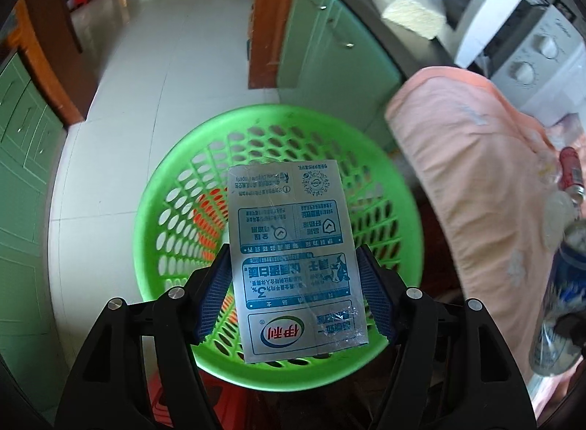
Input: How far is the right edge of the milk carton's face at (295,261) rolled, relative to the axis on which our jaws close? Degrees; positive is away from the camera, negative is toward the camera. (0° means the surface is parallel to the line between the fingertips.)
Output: 4
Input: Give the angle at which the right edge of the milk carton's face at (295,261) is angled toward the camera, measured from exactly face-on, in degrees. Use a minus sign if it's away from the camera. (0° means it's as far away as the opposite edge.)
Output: -5
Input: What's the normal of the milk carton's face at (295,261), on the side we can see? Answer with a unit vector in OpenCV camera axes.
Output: x=0.08, y=-0.27, z=-0.96
